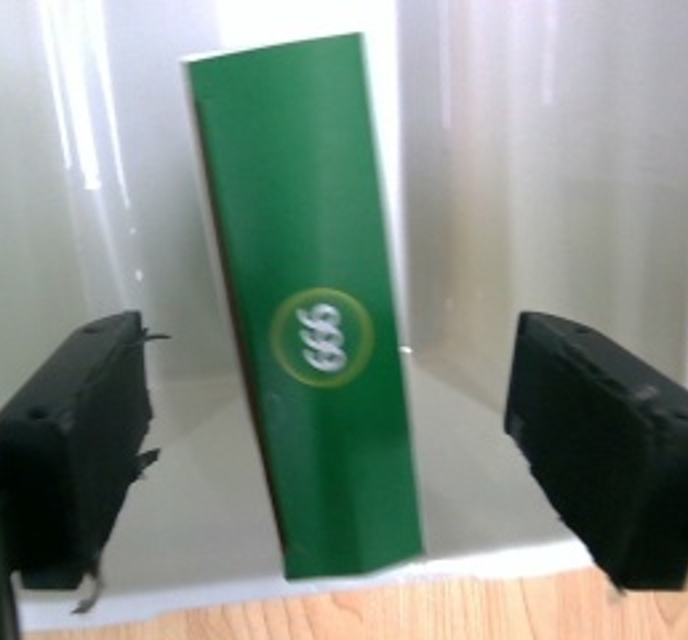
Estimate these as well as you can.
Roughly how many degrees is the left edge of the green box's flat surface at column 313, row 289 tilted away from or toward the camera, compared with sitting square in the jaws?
0 deg
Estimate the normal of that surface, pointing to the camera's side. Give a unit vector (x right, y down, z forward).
[0.11, 0.19, -0.98]
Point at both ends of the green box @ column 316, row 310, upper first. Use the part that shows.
column 269, row 45 and column 362, row 572
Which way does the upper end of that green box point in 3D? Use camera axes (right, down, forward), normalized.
[-0.16, -0.97, -0.20]
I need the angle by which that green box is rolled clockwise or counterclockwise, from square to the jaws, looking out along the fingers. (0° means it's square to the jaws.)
Counterclockwise by 11 deg
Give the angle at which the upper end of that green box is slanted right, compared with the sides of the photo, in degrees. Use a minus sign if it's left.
-10
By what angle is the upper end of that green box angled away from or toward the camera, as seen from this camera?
Toward the camera by 12 deg
